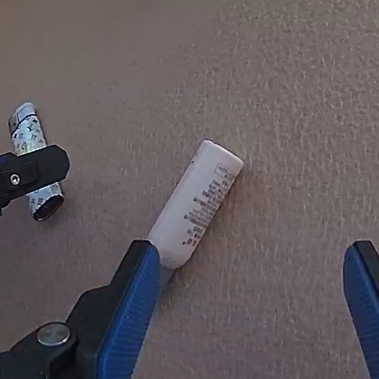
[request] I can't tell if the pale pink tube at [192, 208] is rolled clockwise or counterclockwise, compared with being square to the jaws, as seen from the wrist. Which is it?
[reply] CW
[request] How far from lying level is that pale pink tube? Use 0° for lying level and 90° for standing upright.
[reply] 2 deg
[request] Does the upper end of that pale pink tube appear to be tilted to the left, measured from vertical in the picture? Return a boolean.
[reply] False
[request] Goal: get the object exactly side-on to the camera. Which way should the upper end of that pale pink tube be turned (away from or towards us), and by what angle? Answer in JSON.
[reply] {"turn": "away", "degrees": 4}
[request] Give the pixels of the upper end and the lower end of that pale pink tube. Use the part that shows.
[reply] [227, 149] and [158, 266]
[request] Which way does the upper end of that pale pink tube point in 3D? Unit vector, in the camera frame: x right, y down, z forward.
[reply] [0.52, -0.86, -0.04]
